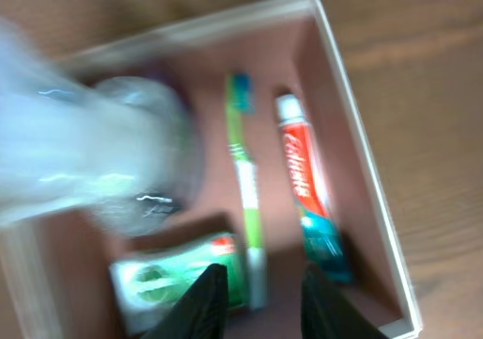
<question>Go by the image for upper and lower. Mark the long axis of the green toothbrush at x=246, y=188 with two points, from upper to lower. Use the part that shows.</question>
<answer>x=228, y=74 and x=265, y=307</answer>
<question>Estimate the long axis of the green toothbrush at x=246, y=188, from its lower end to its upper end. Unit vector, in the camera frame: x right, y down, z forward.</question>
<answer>[-0.15, -0.99, 0.07]</answer>
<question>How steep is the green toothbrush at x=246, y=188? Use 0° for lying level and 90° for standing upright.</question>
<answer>1 degree</answer>
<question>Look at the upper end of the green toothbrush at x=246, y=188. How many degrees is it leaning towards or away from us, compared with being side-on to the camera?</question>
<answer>0 degrees</answer>
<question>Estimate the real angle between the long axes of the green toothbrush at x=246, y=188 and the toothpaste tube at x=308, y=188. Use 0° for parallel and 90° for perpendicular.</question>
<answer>5 degrees</answer>
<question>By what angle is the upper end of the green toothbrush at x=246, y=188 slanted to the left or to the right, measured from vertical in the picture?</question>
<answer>left by 9 degrees</answer>
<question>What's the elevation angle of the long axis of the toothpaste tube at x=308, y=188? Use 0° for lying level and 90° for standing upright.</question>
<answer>2 degrees</answer>
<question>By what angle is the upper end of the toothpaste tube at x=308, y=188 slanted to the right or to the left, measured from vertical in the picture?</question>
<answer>left by 14 degrees</answer>
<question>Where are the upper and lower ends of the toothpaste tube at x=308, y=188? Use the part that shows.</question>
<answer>x=284, y=95 and x=332, y=285</answer>
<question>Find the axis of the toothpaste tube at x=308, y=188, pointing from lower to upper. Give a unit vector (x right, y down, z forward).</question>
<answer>[-0.23, -0.97, 0.09]</answer>
